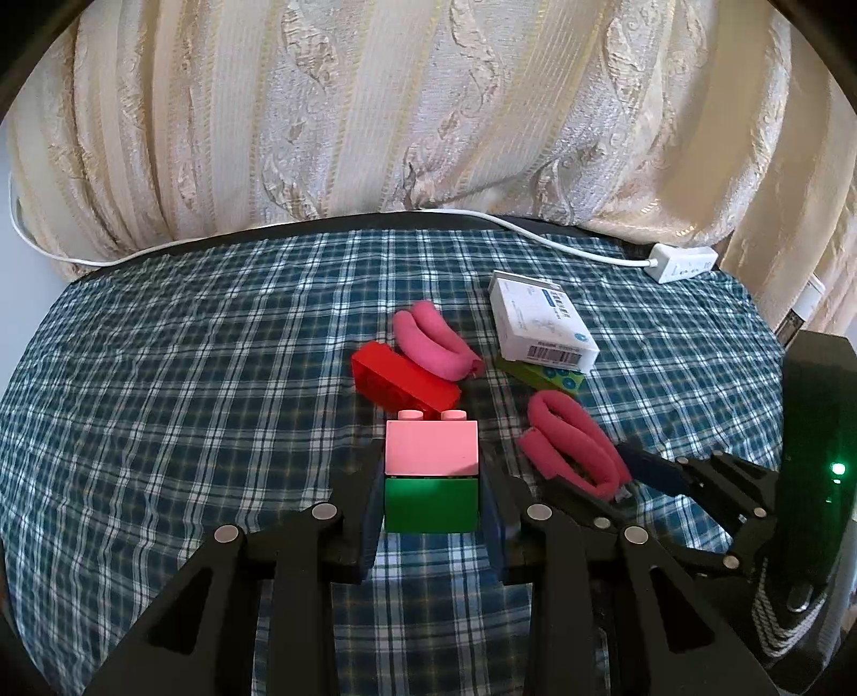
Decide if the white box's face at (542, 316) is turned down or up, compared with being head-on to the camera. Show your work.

Normal (right, down, forward): x=0.15, y=-0.79, z=-0.59
Result: Up.

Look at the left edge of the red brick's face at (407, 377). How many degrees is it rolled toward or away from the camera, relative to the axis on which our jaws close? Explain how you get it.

Normal (right, down, forward): x=0.06, y=-0.67, z=-0.74
Line between the fingertips: x=1.00, y=0.01, z=0.01
Result: 3° toward.

